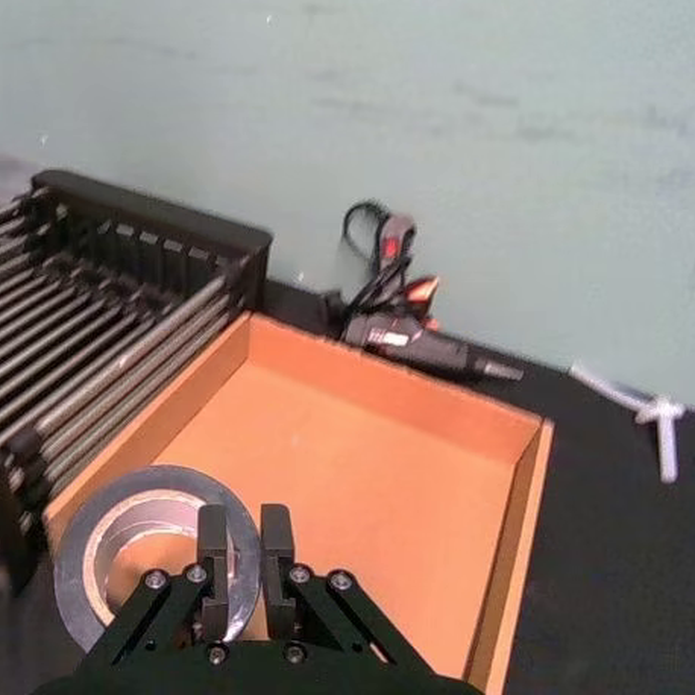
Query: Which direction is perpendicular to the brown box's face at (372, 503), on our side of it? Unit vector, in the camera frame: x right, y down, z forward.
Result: (0.16, -0.80, -0.58)
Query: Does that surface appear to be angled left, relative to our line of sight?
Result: no
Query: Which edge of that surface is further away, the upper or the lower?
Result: upper
